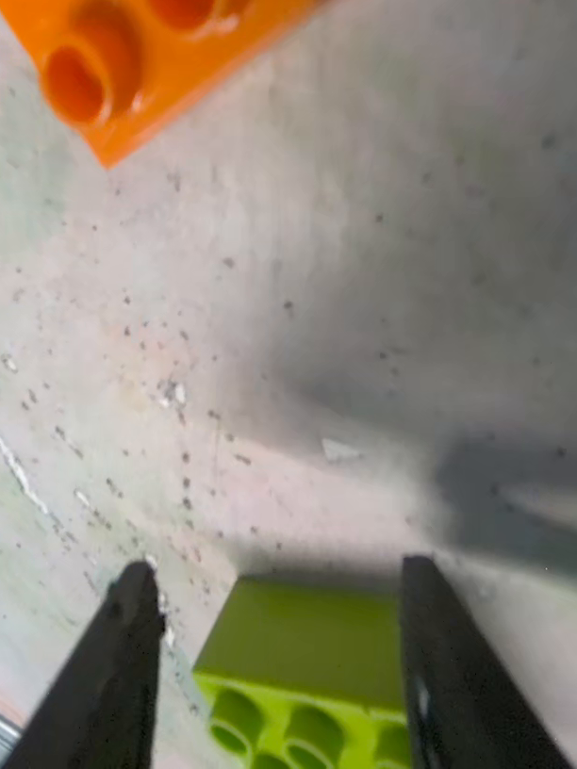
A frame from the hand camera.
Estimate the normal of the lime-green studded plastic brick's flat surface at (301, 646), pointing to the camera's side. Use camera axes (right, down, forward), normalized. [-0.26, -0.87, -0.43]
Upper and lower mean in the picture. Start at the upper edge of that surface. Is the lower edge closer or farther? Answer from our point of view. closer
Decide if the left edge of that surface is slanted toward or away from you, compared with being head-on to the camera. away
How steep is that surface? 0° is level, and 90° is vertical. 83 deg
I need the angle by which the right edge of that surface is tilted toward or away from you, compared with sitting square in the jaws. toward by 16 deg
